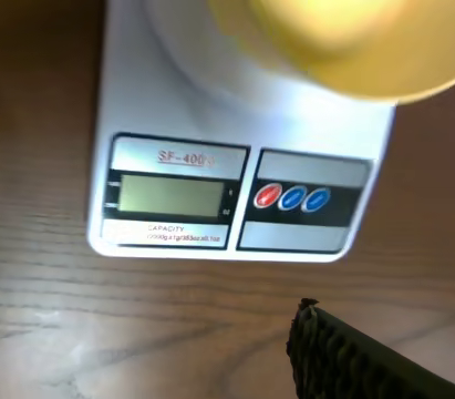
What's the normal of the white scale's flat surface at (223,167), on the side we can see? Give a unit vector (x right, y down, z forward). (0.42, 0.32, -0.85)
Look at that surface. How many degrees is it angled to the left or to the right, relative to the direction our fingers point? Right by 11°
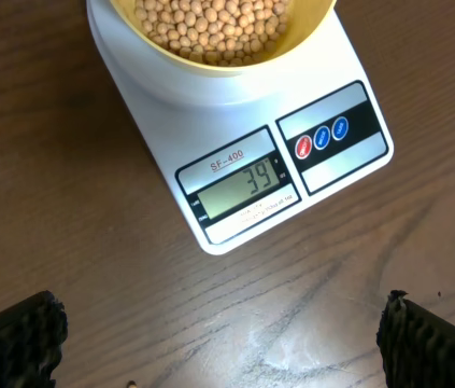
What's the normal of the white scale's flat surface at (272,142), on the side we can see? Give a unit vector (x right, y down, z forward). (0.19, 0.07, -0.98)
